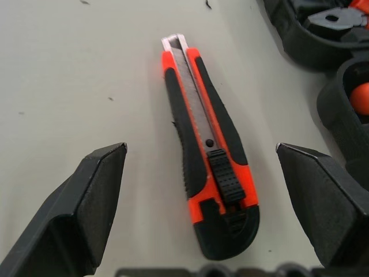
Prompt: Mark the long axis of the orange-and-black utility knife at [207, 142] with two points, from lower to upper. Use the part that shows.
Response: [240, 255] and [175, 34]

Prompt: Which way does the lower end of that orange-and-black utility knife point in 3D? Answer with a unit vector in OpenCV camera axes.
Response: (0.22, 0.88, -0.43)

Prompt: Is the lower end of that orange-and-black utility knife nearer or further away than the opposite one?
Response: Nearer

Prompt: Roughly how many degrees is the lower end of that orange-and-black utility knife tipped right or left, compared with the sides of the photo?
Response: Right by 16 degrees

